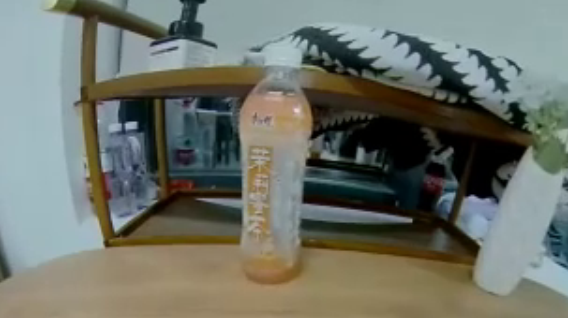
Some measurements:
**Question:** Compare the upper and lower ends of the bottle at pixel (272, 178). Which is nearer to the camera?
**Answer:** the upper end

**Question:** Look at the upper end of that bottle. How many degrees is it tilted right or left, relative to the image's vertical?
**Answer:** 4 deg right

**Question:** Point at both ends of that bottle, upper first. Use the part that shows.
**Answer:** (285, 67) and (269, 281)

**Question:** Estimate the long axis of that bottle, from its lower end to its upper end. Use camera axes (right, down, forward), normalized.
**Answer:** [0.09, -0.99, -0.11]

